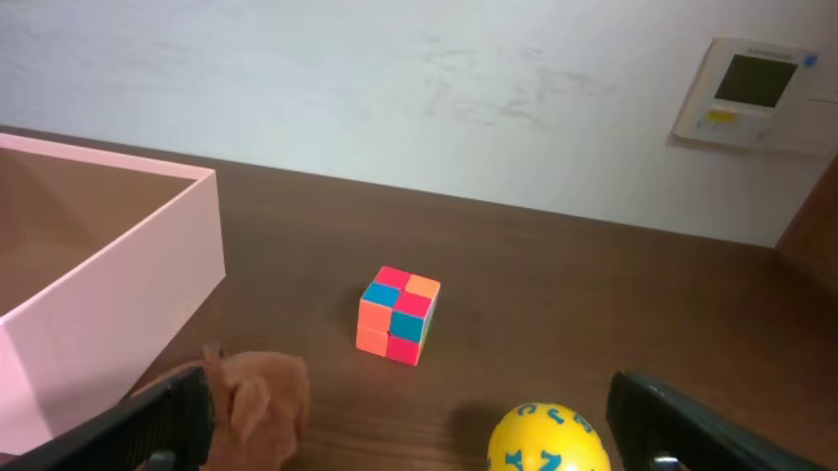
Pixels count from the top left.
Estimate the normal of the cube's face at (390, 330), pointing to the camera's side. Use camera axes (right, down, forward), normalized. [-0.24, 0.49, -0.84]
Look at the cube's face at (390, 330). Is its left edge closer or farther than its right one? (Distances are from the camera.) Farther.
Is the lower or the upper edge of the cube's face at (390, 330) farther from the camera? Lower.
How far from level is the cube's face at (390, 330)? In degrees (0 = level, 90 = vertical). 87°.
